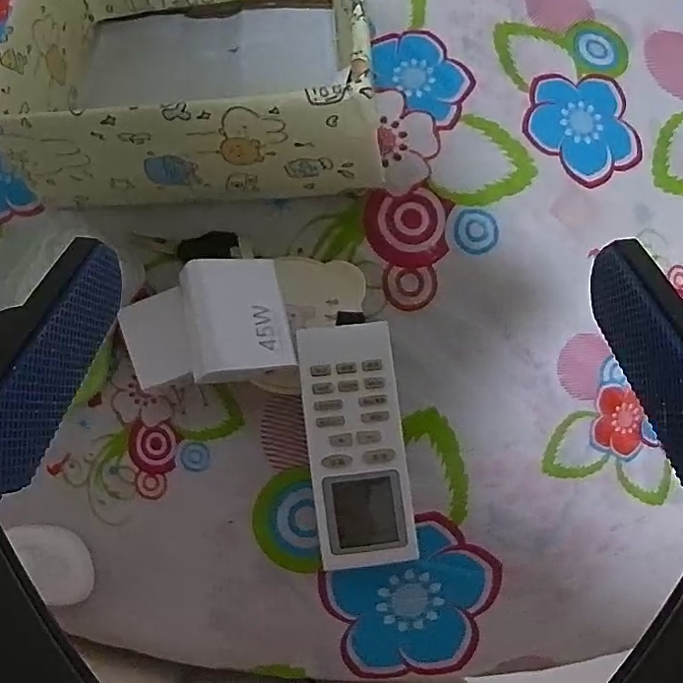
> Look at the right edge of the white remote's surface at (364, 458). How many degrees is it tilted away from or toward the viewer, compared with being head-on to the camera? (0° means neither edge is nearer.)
Away by 3 deg.
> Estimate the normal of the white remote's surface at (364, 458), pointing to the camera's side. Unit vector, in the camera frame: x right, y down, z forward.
[0.01, -0.09, -1.00]
